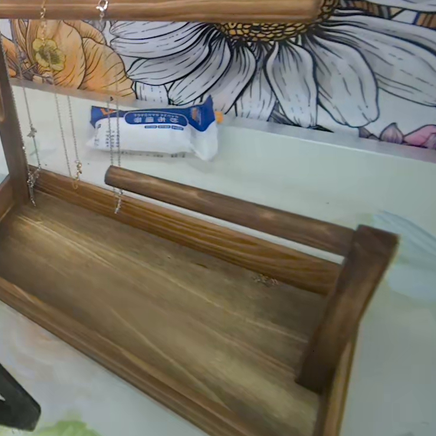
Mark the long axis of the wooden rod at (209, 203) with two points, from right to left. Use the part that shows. (351, 243) and (105, 173)
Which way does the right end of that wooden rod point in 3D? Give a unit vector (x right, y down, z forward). x=0.96, y=0.27, z=-0.11
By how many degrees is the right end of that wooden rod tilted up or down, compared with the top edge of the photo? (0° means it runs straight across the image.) Down by 16 degrees.
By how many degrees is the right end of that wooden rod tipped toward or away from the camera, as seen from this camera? Toward the camera by 8 degrees.
